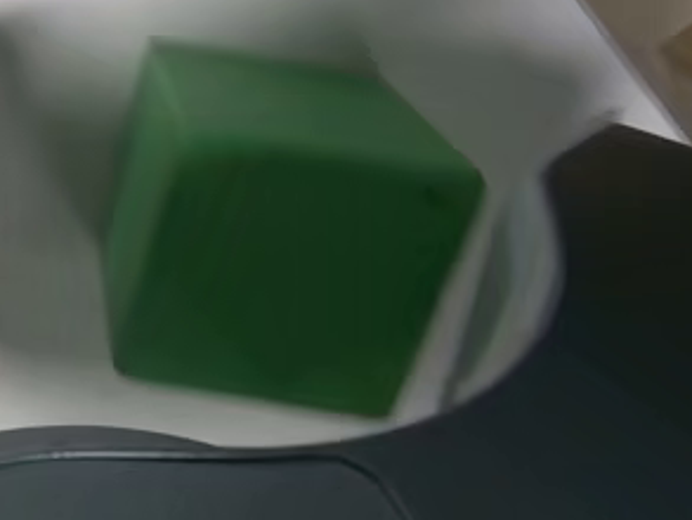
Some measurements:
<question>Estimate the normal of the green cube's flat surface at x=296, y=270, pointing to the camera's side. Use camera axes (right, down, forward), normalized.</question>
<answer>(0.28, 0.42, -0.86)</answer>
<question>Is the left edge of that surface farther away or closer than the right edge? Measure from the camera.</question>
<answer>closer</answer>
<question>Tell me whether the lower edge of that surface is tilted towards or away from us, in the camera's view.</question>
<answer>away</answer>
